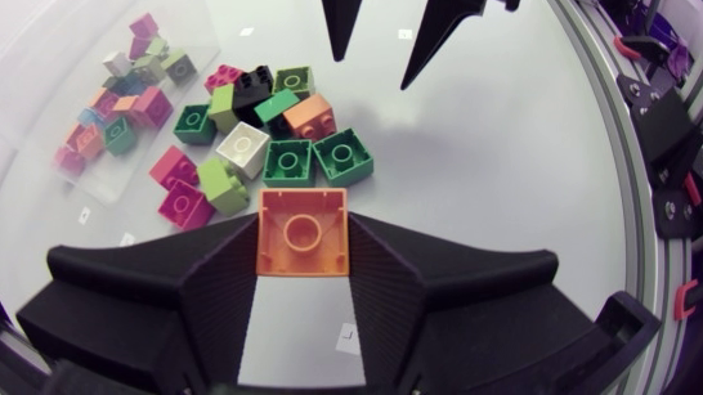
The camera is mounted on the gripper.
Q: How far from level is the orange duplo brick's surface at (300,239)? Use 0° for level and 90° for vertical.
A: 19 deg
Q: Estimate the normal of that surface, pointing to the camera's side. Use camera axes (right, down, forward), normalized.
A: x=0.15, y=-0.16, z=-0.98
